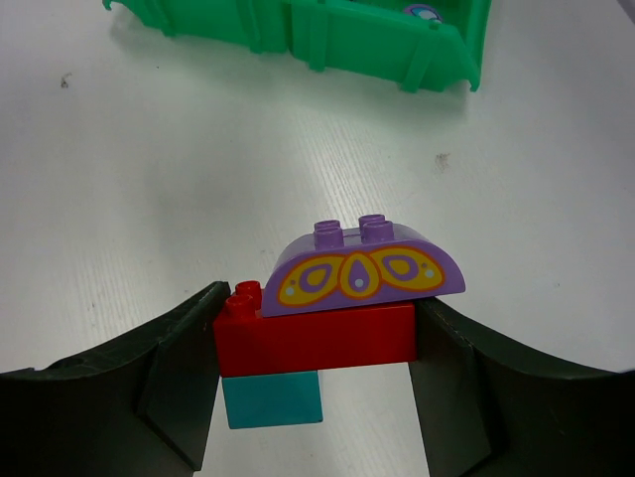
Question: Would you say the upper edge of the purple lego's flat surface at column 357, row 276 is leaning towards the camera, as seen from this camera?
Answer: yes

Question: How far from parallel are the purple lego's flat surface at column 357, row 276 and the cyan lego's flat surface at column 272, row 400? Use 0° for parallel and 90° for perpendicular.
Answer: 4 degrees

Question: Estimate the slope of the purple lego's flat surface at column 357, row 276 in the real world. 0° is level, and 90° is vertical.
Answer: 25 degrees

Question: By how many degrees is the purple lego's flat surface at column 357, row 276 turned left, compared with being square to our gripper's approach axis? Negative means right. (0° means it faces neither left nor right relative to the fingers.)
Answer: 0

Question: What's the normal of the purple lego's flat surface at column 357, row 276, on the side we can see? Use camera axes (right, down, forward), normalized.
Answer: [-0.01, 0.16, -0.99]

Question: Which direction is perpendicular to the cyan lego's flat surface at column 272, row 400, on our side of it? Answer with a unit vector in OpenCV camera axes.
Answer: [0.04, 0.21, -0.98]

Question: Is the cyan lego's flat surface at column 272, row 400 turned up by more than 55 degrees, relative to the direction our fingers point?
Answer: no

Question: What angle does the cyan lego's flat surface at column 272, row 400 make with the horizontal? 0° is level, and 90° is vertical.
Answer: 28 degrees

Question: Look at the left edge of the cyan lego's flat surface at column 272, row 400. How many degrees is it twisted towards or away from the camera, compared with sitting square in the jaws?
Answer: towards by 3 degrees

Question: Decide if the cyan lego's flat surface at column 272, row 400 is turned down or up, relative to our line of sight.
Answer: down

